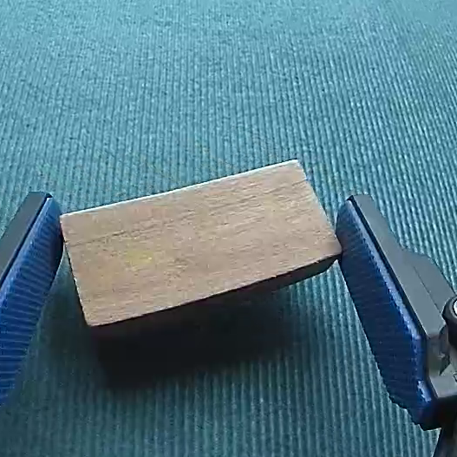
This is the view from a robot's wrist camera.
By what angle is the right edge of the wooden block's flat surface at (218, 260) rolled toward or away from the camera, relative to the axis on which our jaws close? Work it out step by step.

Normal (right, down, forward): (0.11, -0.40, -0.91)
Line between the fingertips: (1.00, -0.01, 0.07)
Result: Away by 2°

